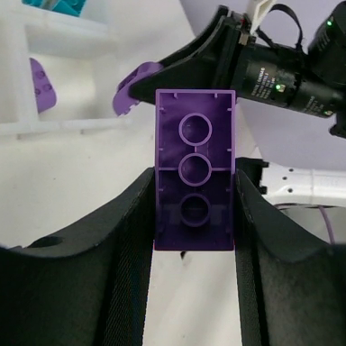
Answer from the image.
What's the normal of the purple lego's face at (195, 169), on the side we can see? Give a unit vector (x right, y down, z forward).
[-0.10, 0.06, -0.99]
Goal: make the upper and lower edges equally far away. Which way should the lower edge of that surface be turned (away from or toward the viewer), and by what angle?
turn it 3 degrees toward the viewer
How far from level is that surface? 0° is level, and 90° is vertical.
58 degrees
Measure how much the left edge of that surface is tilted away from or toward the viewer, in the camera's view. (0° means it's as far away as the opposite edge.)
2 degrees away from the viewer
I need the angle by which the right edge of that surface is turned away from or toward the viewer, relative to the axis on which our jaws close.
0 degrees
